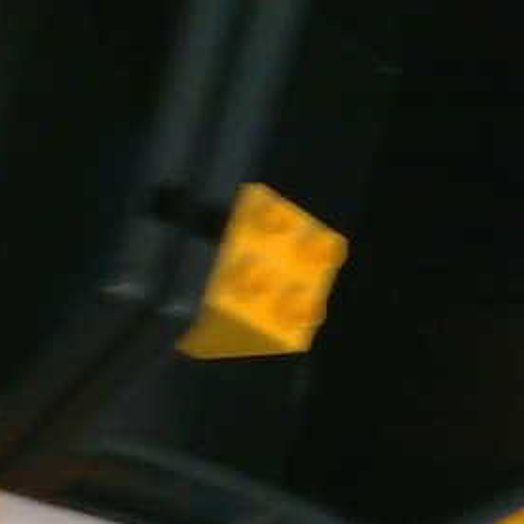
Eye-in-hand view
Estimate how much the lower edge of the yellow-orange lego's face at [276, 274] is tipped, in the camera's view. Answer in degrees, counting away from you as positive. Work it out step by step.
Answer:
Normal (right, down, forward): x=0.69, y=-0.09, z=-0.72
Result: -6
